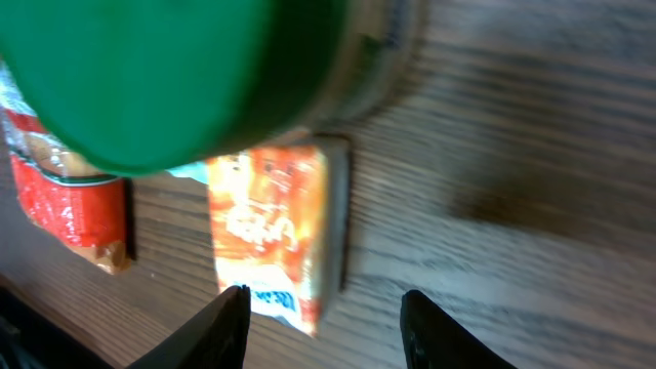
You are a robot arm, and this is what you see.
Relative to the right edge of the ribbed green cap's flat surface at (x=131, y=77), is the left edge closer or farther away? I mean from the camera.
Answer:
Farther away
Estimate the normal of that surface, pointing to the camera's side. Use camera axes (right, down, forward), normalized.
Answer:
(-0.39, 0.22, -0.90)
